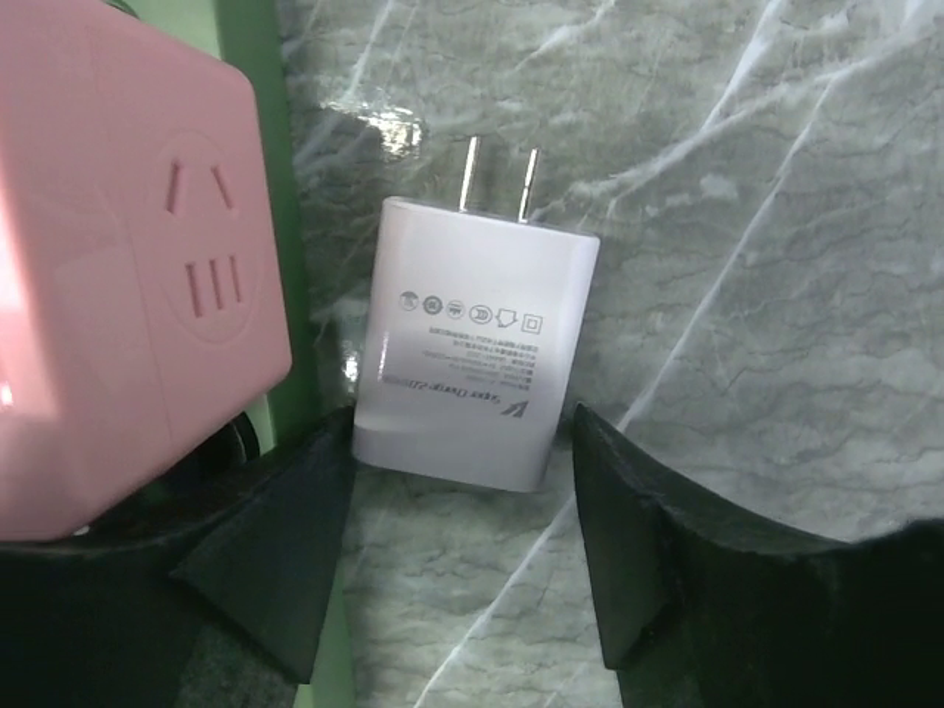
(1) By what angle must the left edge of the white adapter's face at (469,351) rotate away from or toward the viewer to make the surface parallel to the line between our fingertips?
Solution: Turn it 2 degrees toward the viewer.
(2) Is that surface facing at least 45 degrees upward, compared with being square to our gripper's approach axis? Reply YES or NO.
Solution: NO
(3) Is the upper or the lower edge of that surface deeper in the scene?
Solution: Lower.
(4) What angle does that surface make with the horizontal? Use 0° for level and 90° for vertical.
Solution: 2 degrees.
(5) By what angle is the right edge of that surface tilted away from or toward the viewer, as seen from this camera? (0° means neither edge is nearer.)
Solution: 4 degrees toward.
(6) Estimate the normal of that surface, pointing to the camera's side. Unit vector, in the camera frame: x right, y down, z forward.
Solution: x=-0.07, y=0.25, z=-0.97
